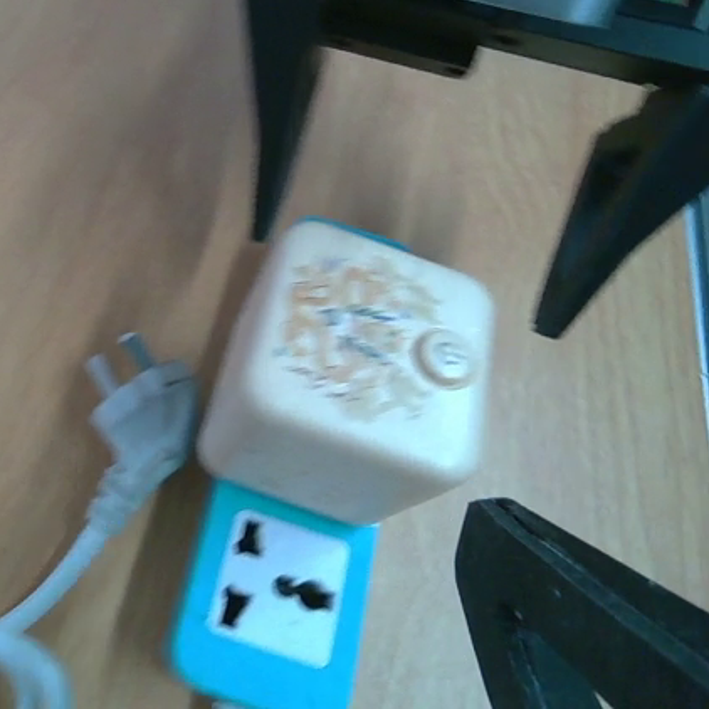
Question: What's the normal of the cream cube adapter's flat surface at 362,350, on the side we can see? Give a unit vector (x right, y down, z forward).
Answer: [0.35, -0.40, -0.85]

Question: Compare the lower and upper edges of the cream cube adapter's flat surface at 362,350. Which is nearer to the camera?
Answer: Lower.

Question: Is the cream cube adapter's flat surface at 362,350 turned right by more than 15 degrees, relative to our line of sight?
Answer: Yes.

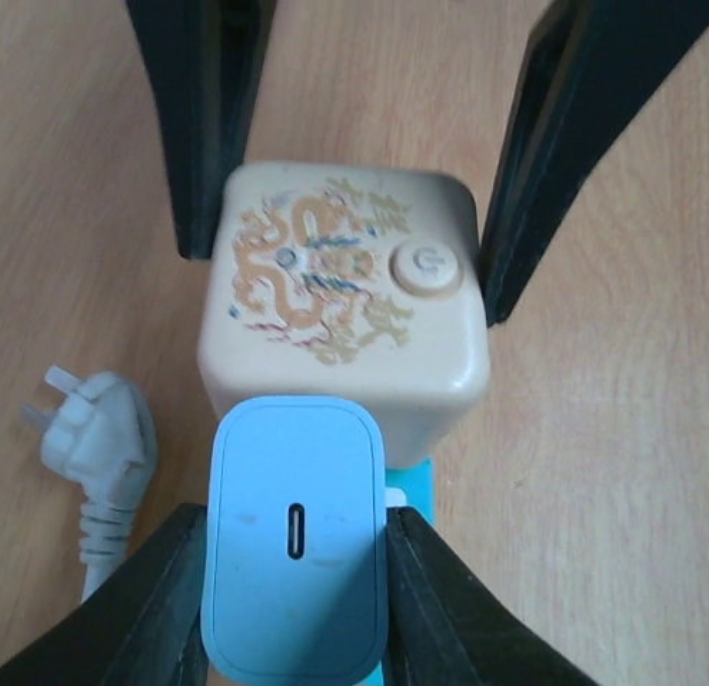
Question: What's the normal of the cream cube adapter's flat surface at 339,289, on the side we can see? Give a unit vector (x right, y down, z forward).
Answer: [0.11, -0.40, -0.91]

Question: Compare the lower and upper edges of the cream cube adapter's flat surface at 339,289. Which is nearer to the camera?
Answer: Lower.

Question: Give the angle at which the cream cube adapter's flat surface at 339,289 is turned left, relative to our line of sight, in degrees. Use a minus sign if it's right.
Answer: -5

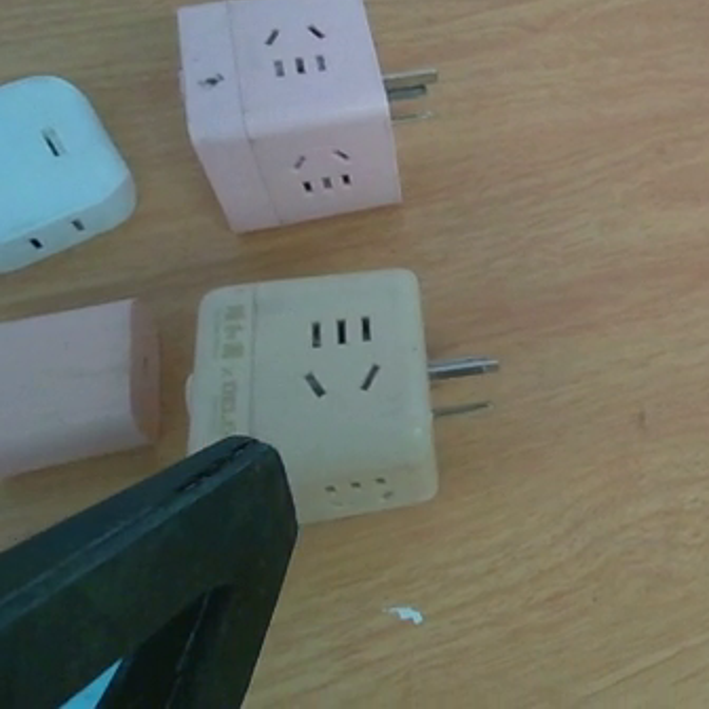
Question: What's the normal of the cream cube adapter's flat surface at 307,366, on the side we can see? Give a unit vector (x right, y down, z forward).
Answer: [-0.13, -0.39, -0.91]

